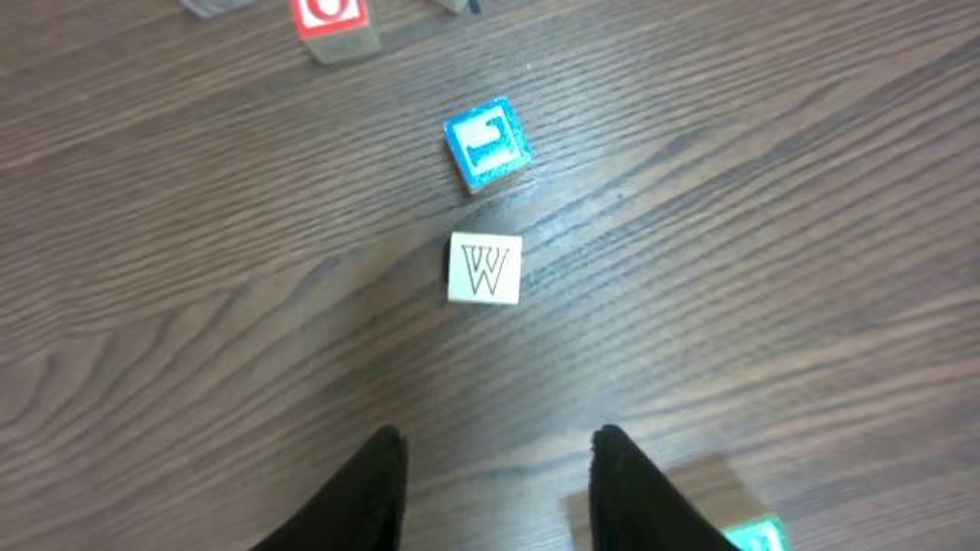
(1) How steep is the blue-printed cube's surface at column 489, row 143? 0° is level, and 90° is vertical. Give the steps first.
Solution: Normal (right, down, forward): x=0.02, y=0.06, z=-1.00
Up: x=0.02, y=0.05, z=-1.00
Result: 1°.
